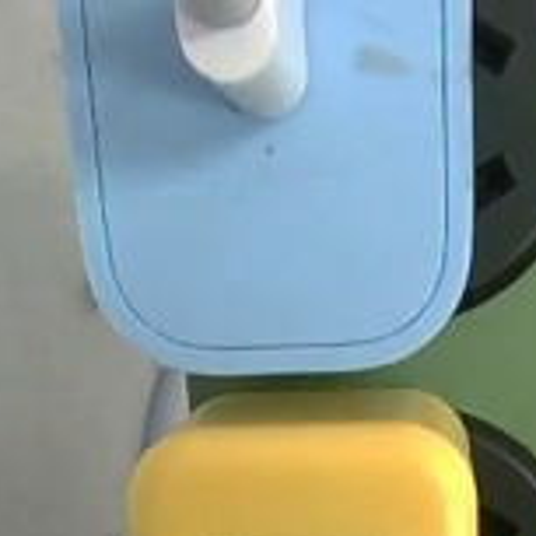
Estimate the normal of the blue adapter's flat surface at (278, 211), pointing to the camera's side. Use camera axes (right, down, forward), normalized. [-0.04, -0.02, -1.00]
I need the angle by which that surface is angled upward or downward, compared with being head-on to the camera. 3° upward.
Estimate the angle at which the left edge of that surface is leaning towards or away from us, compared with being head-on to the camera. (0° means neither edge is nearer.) 2° away from us.
